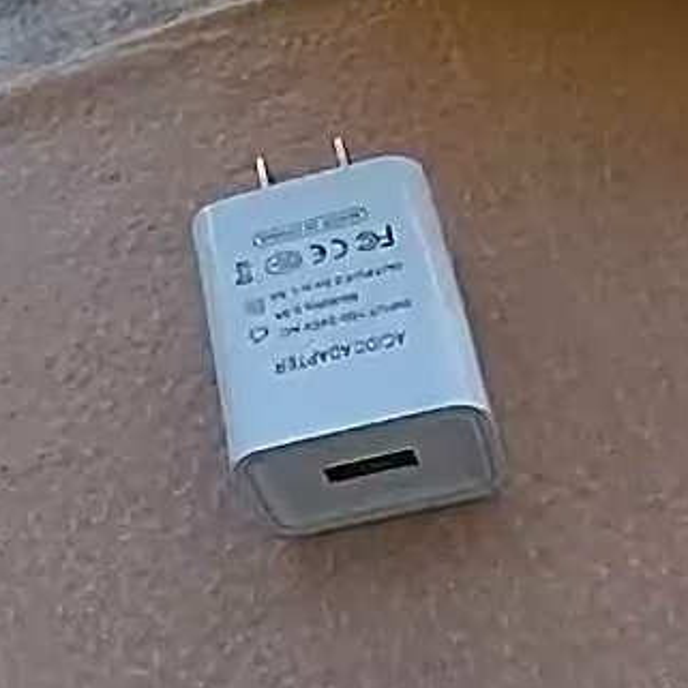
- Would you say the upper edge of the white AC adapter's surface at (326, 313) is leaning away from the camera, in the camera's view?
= yes
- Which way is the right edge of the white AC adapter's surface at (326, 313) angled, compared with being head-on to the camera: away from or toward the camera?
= toward
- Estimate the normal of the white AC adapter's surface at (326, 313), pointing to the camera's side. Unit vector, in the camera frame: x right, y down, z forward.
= [-0.23, -0.58, -0.78]
